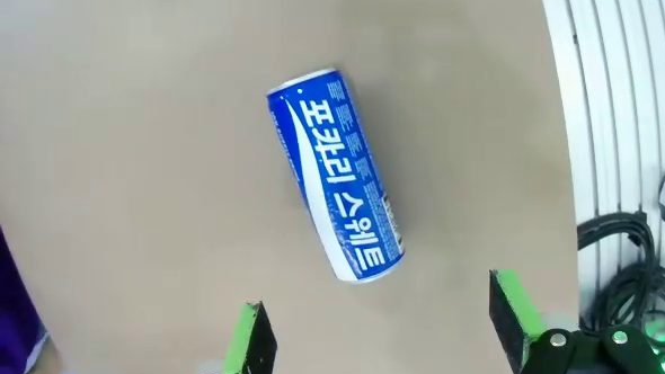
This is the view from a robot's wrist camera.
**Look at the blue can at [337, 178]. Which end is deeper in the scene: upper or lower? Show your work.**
Ends: lower [373, 279]; upper [302, 76]
Axis, upper to lower (right, down, forward): (0.33, 0.92, 0.20)
Result: Lower.

